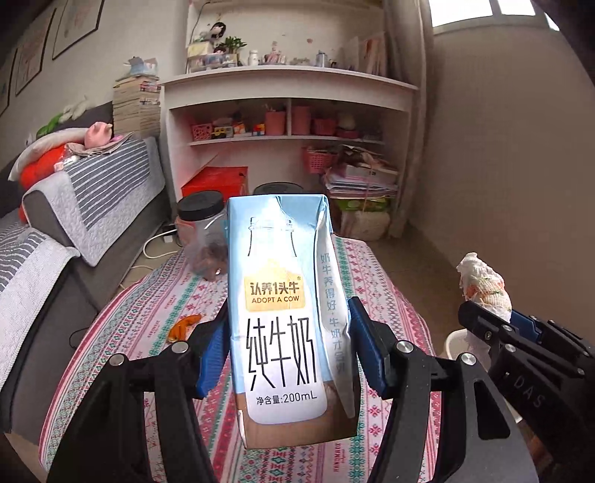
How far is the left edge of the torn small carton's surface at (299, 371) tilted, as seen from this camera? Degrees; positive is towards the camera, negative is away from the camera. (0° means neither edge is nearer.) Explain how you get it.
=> Normal (right, down, forward): [0.12, -0.47, -0.88]
Result: 7
